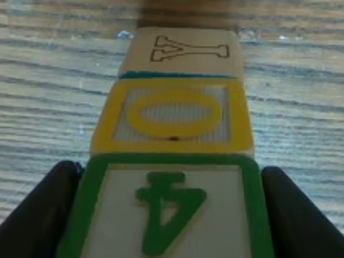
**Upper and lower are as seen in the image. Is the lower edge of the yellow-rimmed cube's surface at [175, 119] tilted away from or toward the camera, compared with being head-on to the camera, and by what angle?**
58 deg toward the camera

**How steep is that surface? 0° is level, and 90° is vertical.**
88 deg

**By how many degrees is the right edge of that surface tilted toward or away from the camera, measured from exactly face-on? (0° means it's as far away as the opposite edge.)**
1 deg away from the camera

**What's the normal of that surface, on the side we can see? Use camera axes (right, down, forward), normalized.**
(0.01, -0.84, -0.55)

